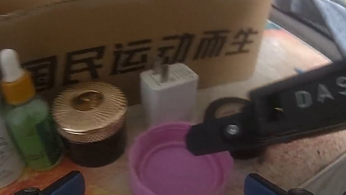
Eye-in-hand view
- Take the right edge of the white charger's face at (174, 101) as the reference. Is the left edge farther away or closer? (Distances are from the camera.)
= Closer.
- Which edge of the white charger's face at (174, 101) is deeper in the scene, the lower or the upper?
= The lower edge.
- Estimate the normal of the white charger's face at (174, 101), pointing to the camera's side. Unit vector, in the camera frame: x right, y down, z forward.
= x=0.49, y=0.54, z=-0.69
